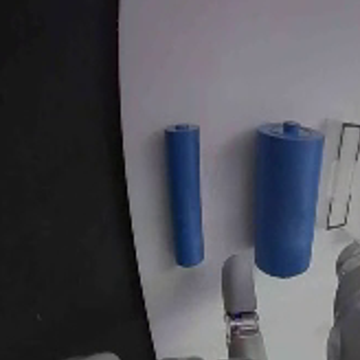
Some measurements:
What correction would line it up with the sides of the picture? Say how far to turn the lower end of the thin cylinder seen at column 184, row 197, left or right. Turn it 4 degrees left
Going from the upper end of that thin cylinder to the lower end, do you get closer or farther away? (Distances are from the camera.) Farther away
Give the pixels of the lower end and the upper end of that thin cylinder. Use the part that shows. column 191, row 267 and column 180, row 125
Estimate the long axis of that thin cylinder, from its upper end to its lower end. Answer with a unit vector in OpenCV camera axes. (0.10, 0.93, 0.36)
